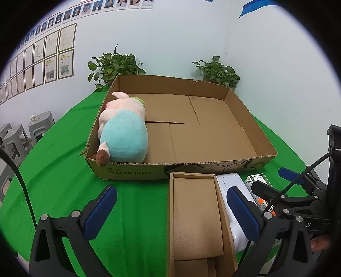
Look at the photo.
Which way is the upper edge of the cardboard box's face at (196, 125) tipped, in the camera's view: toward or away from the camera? away
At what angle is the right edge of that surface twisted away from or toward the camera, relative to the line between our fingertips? away by 8°
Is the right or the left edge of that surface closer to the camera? left
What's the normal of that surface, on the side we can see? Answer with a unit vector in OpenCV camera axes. [0.15, -0.66, -0.74]
